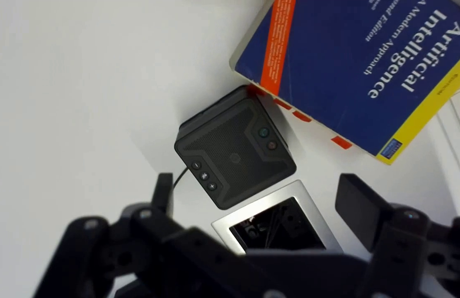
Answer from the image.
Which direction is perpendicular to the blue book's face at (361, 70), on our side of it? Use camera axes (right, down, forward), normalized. (-0.01, 0.33, -0.94)
